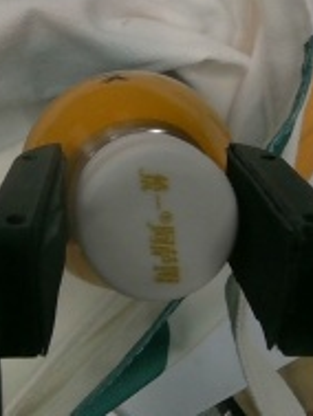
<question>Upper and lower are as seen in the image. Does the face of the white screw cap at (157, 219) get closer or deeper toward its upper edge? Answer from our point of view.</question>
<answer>Closer.</answer>
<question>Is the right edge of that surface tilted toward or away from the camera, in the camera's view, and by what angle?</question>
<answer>7° away.</answer>
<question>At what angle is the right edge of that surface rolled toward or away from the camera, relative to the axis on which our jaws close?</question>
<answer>0°.</answer>
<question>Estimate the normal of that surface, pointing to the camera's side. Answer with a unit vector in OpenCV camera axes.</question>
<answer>[0.12, 0.21, -0.97]</answer>
